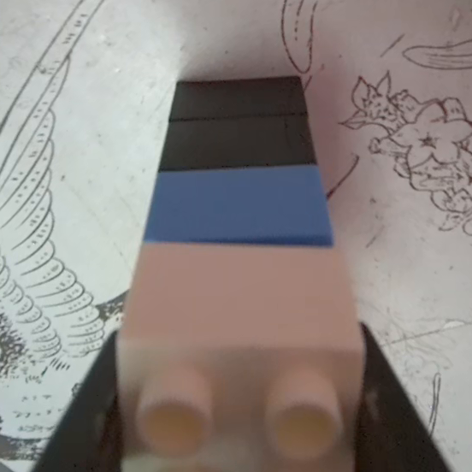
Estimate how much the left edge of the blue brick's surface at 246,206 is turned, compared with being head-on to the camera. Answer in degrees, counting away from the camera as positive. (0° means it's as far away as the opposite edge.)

-3

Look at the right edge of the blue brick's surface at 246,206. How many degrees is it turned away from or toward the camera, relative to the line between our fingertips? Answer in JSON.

{"direction": "away", "degrees": 1}

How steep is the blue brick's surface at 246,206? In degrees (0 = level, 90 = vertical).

88 degrees

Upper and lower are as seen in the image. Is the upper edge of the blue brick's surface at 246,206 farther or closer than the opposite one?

Farther

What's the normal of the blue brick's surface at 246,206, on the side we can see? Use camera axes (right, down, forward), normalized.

(0.02, -0.81, -0.59)

